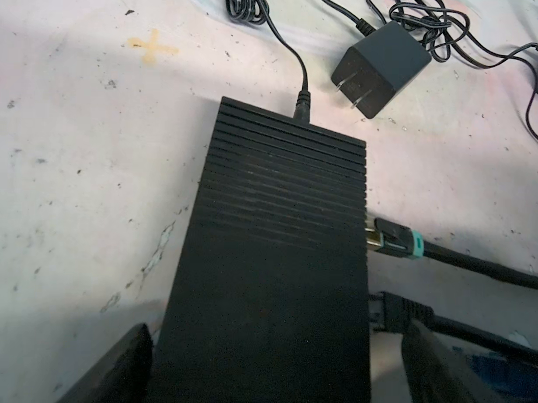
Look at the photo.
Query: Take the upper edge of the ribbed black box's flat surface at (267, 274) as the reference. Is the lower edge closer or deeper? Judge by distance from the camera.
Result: Closer.
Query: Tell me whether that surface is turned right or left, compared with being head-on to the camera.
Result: Right.
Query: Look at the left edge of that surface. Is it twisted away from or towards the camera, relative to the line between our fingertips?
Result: Towards.
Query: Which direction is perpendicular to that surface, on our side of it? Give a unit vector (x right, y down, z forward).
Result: (0.28, -0.34, -0.90)
